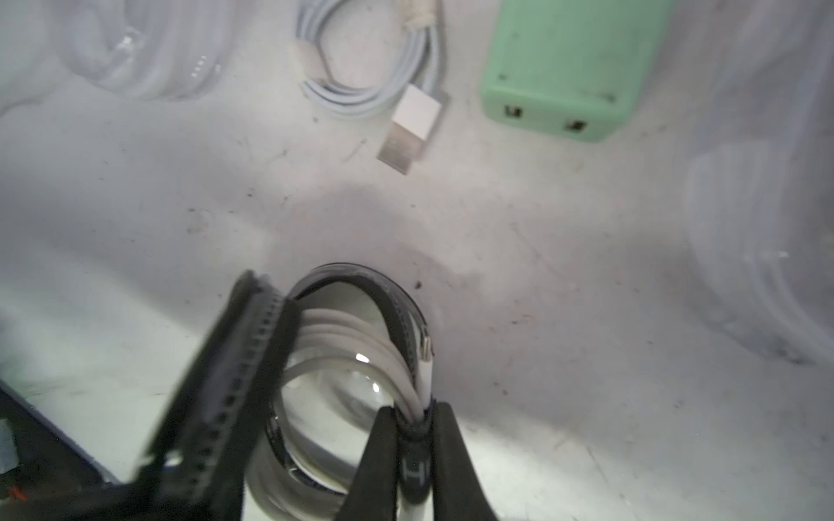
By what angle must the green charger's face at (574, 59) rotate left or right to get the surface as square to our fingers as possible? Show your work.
Normal (right, down, forward): [-0.28, 0.15, -0.95]
Fingers: [-0.01, -0.46, 0.89]
Result: Turn it 18° right.
